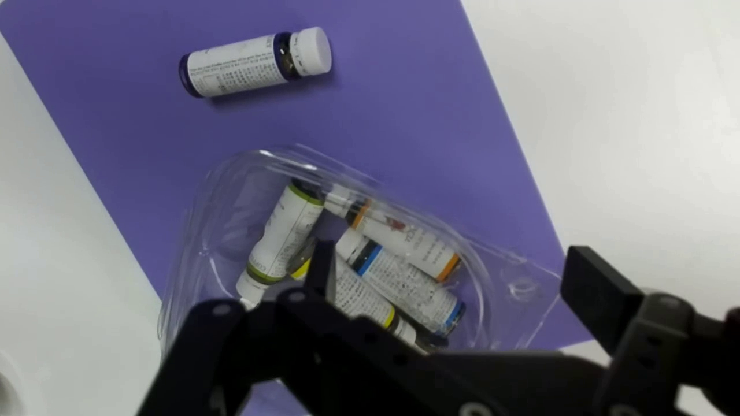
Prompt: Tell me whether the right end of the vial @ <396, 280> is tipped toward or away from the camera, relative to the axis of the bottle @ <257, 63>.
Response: away

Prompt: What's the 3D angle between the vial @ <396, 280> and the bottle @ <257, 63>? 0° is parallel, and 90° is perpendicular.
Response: 45°

